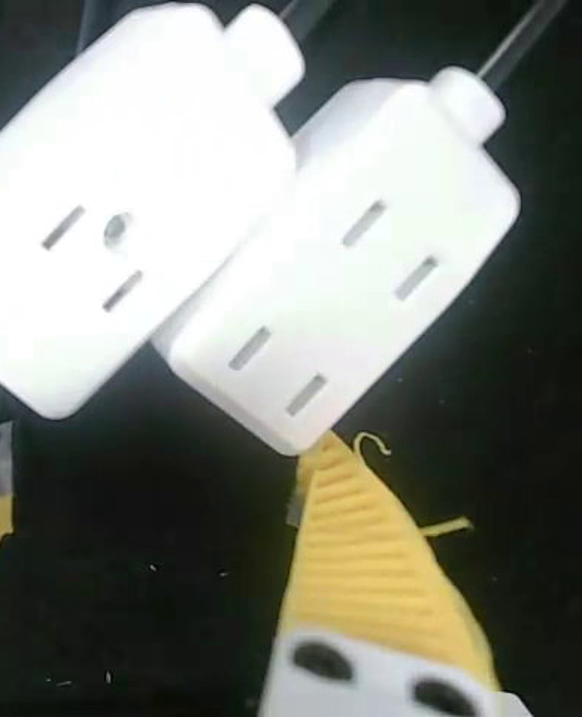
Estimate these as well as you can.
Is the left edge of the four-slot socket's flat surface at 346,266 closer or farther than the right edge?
Closer.
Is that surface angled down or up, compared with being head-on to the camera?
Down.
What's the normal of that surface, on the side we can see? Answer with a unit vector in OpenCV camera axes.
[0.37, 0.28, -0.89]
